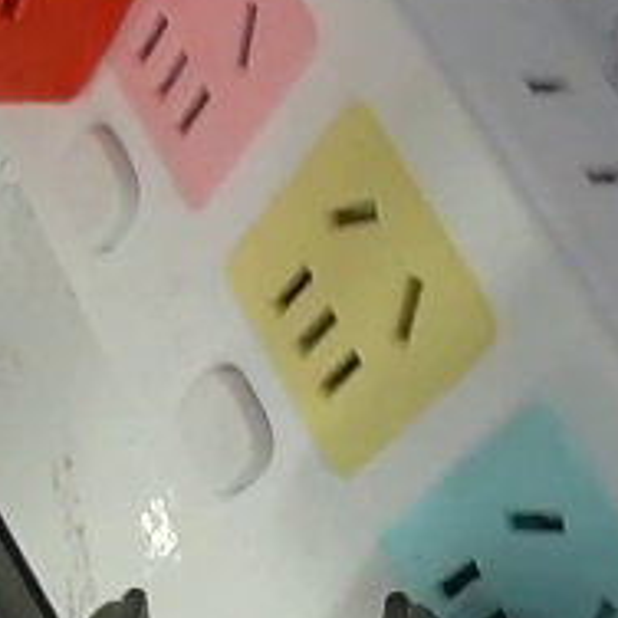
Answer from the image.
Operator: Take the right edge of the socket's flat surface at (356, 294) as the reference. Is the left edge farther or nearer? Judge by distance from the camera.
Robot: farther
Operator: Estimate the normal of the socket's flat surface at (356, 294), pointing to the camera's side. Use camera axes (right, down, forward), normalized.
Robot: (-0.73, 0.10, -0.68)
